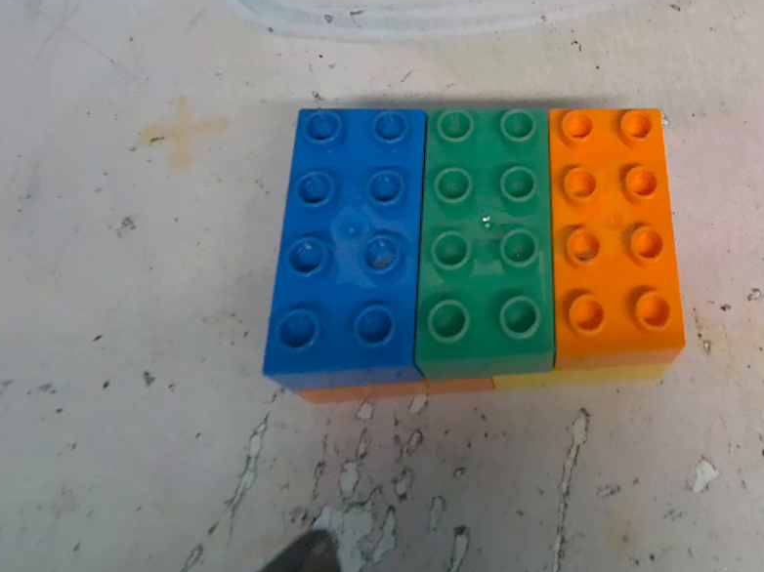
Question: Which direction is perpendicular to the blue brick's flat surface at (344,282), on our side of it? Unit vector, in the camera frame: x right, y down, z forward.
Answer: x=-0.22, y=-0.28, z=-0.93

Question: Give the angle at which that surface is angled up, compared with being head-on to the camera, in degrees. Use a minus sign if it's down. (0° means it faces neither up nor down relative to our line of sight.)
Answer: 17

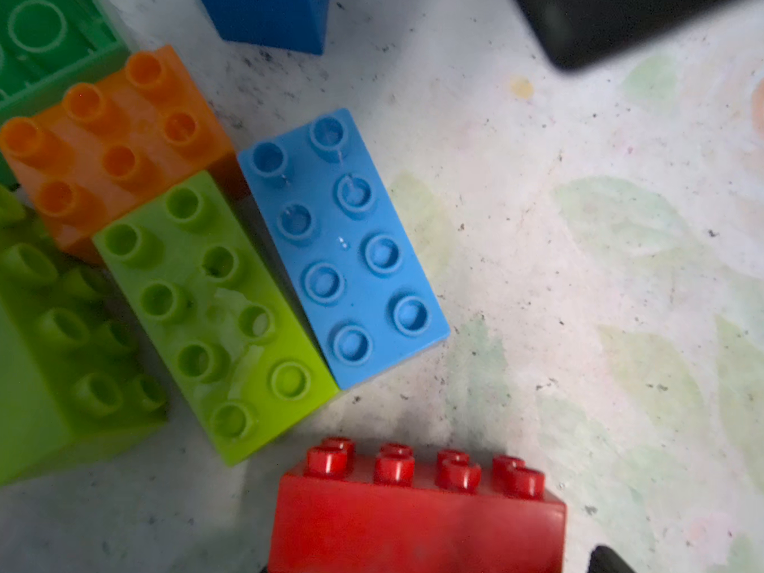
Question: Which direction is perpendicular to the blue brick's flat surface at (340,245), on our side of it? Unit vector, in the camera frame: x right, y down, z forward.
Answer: x=-0.06, y=-0.21, z=-0.98

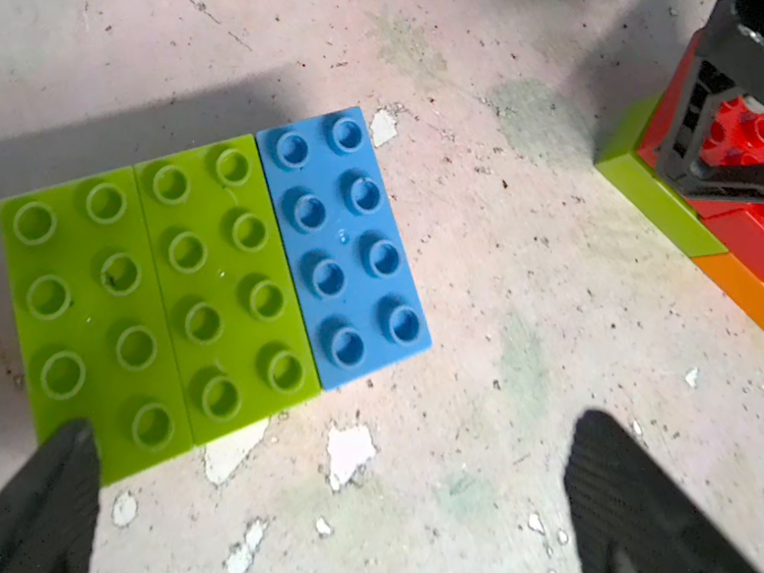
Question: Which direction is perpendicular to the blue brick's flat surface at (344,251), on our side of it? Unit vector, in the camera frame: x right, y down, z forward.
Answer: x=0.34, y=-0.04, z=-0.94

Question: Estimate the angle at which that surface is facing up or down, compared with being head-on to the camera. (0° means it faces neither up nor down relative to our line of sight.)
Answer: Up by 5 deg

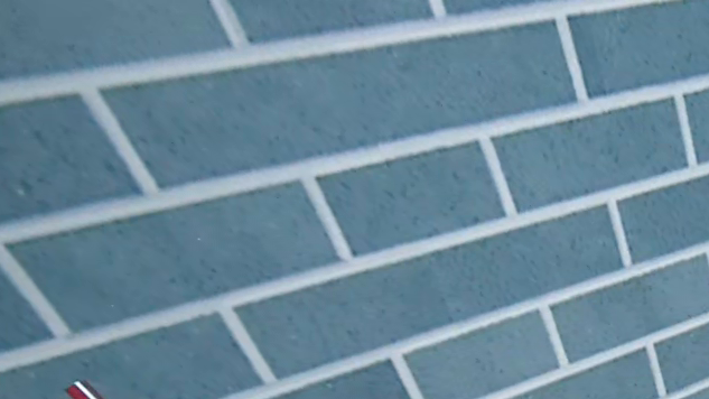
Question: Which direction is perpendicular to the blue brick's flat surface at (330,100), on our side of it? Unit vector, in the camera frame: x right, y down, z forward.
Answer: x=0.19, y=0.11, z=-0.98

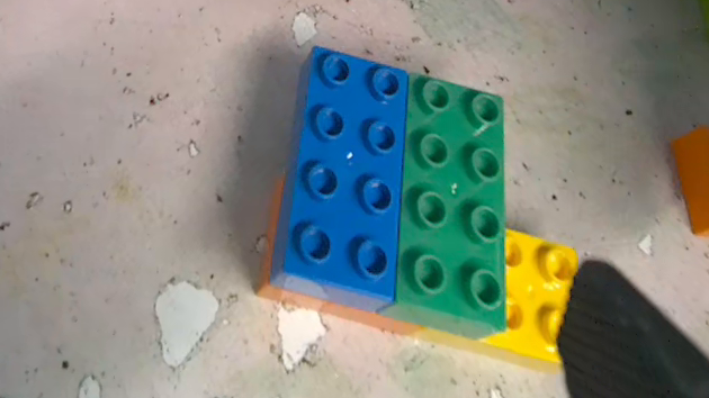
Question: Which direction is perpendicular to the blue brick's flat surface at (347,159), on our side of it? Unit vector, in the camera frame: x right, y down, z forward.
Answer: x=0.28, y=-0.22, z=-0.93

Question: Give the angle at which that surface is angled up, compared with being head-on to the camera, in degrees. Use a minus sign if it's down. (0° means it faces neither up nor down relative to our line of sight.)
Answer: 16

